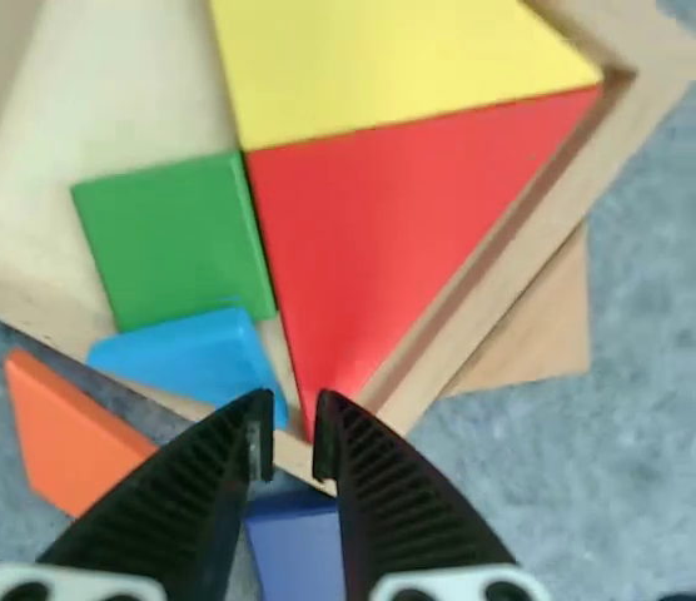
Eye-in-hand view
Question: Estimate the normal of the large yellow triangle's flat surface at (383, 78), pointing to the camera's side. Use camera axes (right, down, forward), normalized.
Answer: [0.06, 0.37, -0.93]

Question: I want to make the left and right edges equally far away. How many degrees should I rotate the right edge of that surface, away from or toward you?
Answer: Turn it toward me by 7°.

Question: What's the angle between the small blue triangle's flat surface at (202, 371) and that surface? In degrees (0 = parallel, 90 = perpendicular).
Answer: 20°.

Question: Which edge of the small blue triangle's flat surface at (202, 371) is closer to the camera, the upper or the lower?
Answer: Upper.

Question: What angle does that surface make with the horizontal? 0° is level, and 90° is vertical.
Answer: 21°.

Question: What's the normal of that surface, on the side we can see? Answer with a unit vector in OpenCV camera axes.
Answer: [0.04, 0.67, -0.74]

